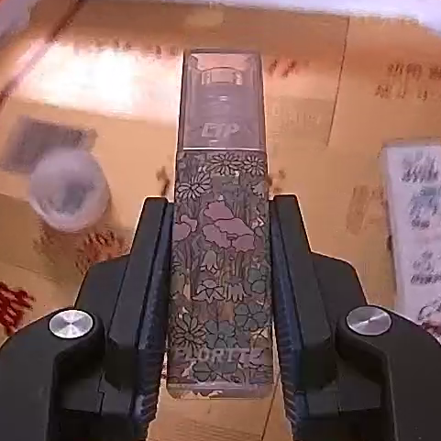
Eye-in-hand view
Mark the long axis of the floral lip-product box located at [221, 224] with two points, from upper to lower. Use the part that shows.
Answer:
[217, 50] and [226, 396]
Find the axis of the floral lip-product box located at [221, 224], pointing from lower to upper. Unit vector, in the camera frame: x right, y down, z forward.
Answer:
x=-0.02, y=-0.90, z=0.44
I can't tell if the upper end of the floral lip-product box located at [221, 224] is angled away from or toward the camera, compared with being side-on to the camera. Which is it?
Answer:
away from the camera
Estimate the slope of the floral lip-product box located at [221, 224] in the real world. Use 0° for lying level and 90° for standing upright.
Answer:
5 degrees
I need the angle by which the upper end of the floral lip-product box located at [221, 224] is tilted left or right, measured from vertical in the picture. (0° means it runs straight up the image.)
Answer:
left by 1 degree
